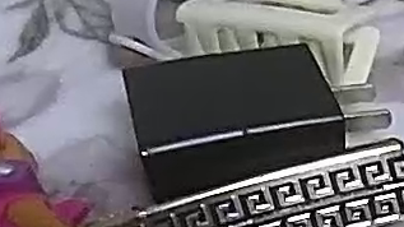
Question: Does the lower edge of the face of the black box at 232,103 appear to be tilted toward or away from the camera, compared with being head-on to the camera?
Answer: toward

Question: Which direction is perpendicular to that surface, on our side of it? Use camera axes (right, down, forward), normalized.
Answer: (-0.09, -0.78, -0.62)

